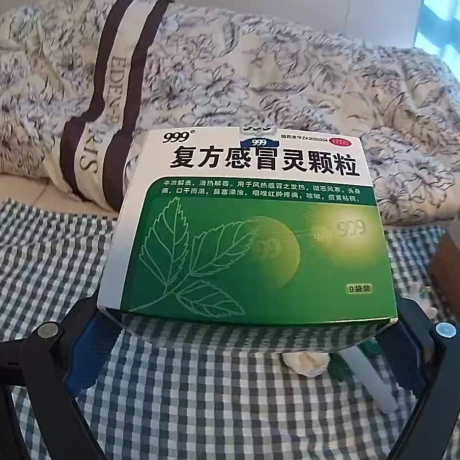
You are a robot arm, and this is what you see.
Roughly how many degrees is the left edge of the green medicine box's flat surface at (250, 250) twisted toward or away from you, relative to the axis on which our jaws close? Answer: 0°
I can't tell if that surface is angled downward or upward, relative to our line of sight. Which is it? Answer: Up
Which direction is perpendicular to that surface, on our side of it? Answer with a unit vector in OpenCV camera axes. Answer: (-0.03, -0.47, -0.88)
